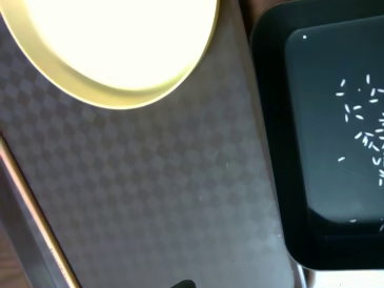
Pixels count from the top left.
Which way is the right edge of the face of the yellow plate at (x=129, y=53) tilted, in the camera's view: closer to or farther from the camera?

closer

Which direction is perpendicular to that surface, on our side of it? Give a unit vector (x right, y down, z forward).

[-0.52, 0.17, -0.84]

